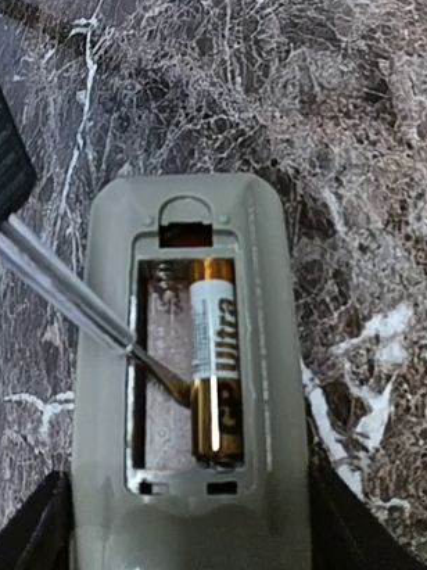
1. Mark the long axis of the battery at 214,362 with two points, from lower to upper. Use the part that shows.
214,467 and 213,258
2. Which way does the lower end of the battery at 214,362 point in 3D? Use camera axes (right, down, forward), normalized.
[0.01, 0.96, -0.29]
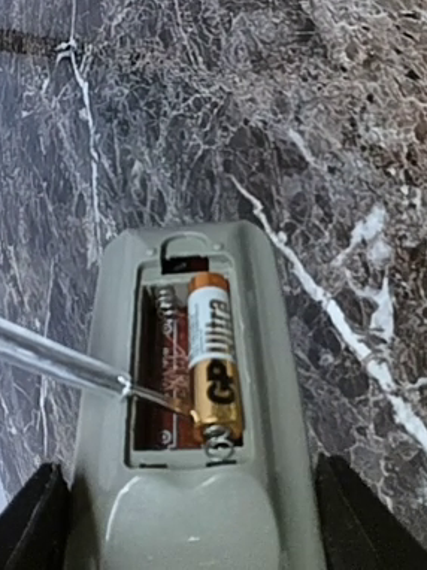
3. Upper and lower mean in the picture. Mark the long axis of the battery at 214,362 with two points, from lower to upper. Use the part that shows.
219,452 and 208,272
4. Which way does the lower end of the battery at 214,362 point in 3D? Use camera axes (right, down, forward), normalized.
[0.05, 0.75, -0.66]
